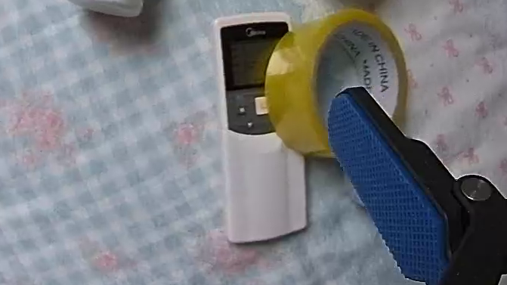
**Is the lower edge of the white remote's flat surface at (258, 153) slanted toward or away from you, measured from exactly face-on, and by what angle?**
Away from me by 7°.

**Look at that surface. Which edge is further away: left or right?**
The right edge.

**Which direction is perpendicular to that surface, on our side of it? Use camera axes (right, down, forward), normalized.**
[0.30, 0.09, -0.95]

